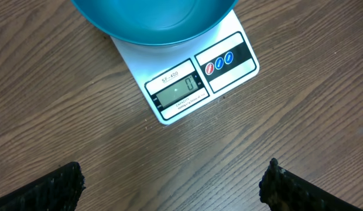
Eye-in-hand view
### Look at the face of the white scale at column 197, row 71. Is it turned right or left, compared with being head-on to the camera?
right

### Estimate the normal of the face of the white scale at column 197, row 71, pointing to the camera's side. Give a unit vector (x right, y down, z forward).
(0.12, 0.11, -0.99)

